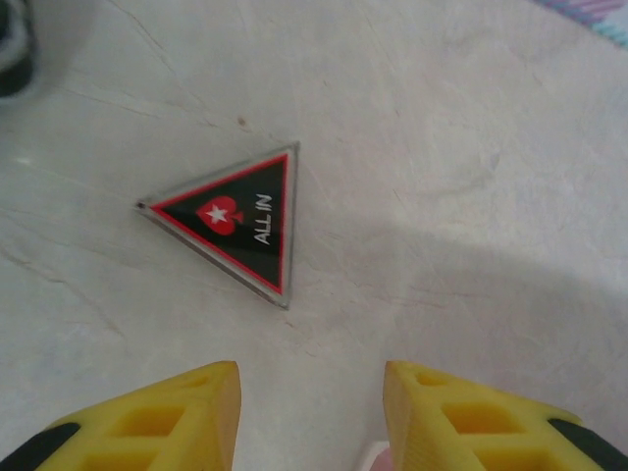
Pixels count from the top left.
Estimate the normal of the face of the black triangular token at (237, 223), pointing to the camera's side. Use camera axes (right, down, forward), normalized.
[0.36, -0.16, -0.92]
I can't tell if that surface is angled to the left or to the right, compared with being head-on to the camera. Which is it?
right
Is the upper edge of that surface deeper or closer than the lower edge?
deeper
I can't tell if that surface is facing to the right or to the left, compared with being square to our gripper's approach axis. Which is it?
right
